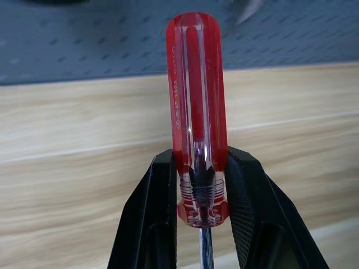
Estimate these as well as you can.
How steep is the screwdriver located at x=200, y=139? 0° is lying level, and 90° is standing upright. 34 degrees.
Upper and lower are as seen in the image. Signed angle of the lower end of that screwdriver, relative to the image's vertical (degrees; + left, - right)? -3
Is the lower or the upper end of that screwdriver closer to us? Upper.
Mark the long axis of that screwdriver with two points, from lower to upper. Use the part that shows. x=206, y=268 and x=193, y=12
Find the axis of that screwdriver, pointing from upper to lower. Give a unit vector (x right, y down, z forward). x=0.07, y=0.99, z=0.16
